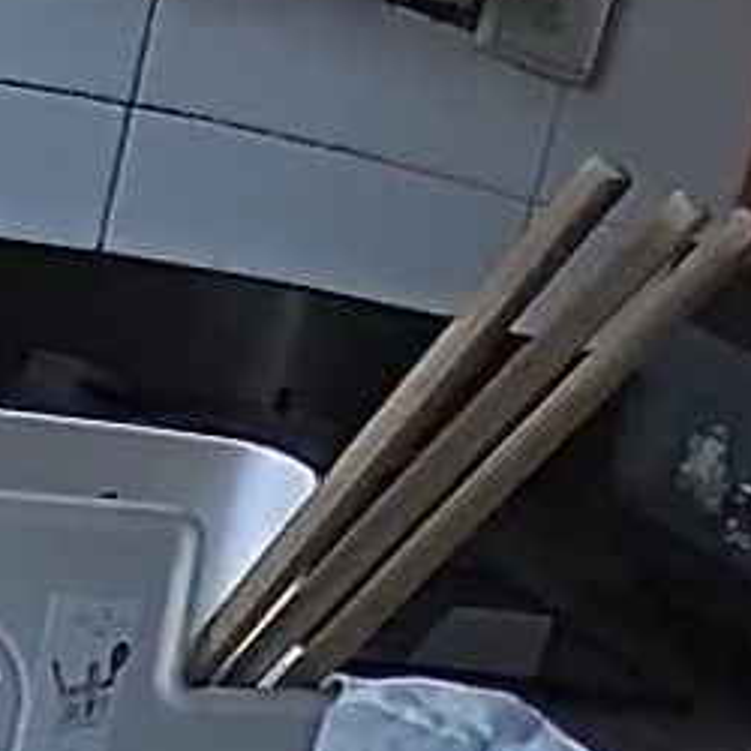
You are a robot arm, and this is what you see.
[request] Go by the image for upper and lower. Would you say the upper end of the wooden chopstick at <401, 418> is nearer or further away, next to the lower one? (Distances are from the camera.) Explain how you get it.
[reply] Ends: upper <617, 166>; lower <188, 678>
Axis, lower to upper (right, down, forward): [0.55, -0.71, -0.44]
Result: Nearer
